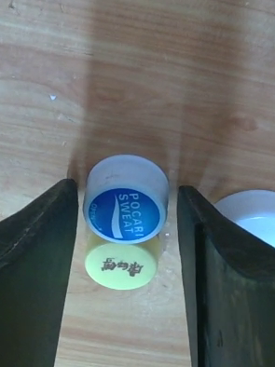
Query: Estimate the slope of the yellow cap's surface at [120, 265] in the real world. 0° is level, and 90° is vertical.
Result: 3 deg
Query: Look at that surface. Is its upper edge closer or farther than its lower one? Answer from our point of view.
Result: closer
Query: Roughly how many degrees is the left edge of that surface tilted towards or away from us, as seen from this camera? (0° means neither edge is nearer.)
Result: away from us by 4 deg
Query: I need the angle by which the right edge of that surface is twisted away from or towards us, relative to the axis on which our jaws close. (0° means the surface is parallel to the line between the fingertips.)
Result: 0 deg
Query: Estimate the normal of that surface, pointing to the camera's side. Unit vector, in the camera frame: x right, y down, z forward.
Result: (-0.02, 0.61, -0.79)
